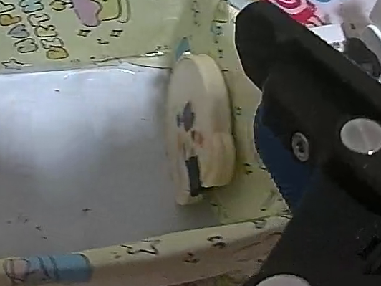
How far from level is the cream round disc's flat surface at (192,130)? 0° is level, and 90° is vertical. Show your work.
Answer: Normal (right, down, forward): [-0.93, 0.06, -0.35]
Up: [0.17, -0.42, -0.89]
Result: 82°
